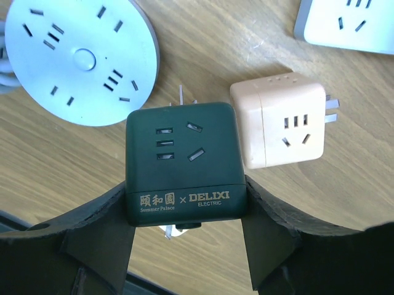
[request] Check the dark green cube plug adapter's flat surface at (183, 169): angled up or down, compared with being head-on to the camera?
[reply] up
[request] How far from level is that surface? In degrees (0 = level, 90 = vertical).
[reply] 41°
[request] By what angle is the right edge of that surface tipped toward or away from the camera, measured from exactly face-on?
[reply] toward the camera by 4°
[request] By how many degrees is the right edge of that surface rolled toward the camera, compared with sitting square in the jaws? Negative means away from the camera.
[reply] 0
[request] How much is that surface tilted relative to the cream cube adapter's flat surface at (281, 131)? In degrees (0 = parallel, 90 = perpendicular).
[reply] 40°
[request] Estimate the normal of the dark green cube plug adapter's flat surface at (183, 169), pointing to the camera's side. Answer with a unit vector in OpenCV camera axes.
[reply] (-0.01, -0.23, -0.97)
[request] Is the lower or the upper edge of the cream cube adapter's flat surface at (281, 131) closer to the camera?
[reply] the upper edge
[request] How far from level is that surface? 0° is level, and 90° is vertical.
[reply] 1°
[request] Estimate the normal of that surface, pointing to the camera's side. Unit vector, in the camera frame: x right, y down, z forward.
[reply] (-0.02, 0.45, -0.89)
